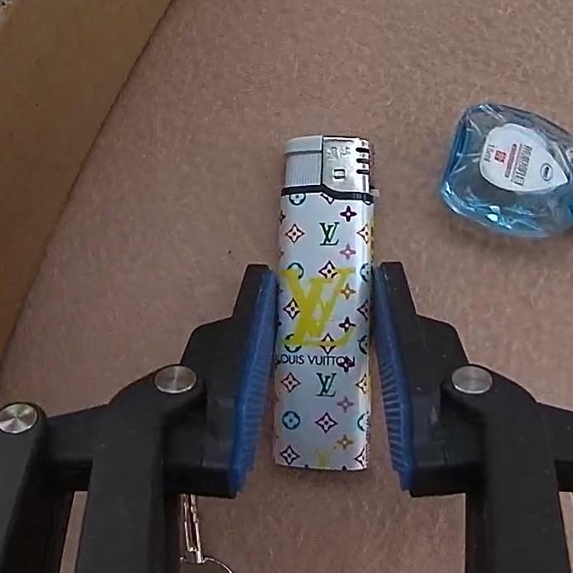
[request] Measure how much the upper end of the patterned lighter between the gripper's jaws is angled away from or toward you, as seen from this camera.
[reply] 1° away
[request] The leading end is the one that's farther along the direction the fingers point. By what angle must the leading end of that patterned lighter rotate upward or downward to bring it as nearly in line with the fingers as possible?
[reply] turn it 57° down
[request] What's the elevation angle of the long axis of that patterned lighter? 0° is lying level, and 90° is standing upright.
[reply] 2°
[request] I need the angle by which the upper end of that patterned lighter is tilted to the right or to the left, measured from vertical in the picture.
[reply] 1° right
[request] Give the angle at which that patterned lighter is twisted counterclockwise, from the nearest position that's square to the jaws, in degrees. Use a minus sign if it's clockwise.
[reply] -1
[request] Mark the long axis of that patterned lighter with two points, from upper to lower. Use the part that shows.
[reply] <327, 135> and <323, 470>
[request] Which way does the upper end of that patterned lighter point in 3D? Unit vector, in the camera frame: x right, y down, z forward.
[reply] (0.02, -1.00, 0.05)
